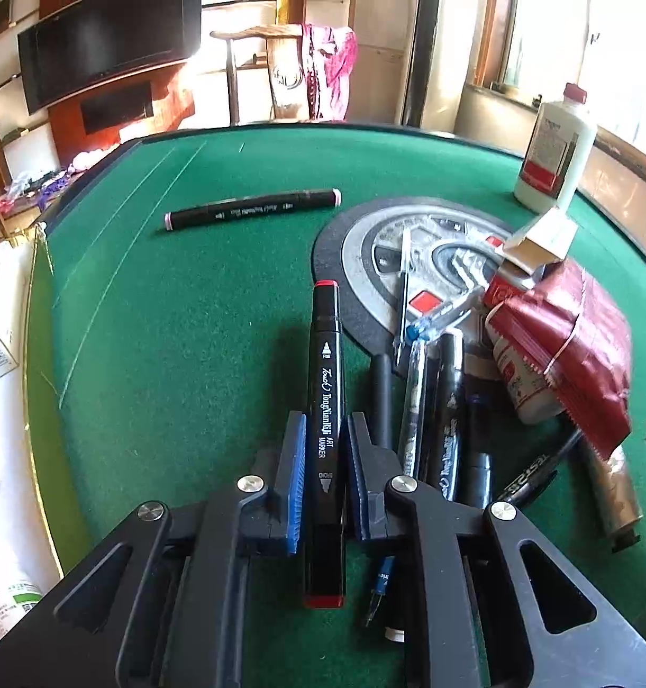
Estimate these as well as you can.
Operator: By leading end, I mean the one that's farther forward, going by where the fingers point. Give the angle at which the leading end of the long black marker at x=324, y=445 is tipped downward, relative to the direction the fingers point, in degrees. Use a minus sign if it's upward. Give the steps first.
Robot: Ends: upper x=326, y=280; lower x=323, y=608
Axis, lower to upper (right, down, forward): [0.01, -0.81, 0.59]
Fingers: [-0.01, -0.26, 0.97]
Result: -39
